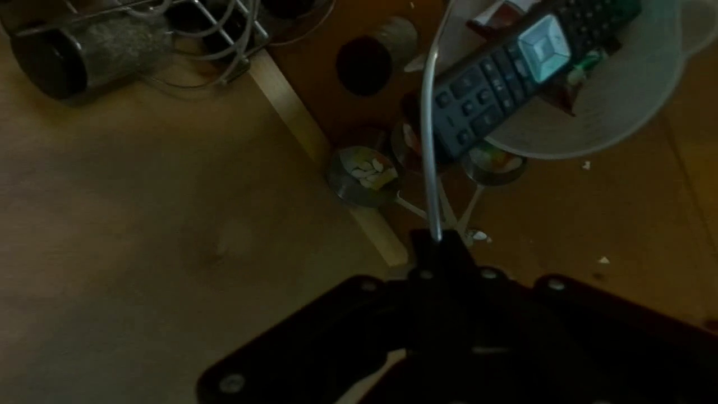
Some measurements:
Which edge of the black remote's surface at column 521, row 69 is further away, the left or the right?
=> the right edge
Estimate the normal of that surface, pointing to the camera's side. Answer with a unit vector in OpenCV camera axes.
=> (0.34, 0.12, -0.93)
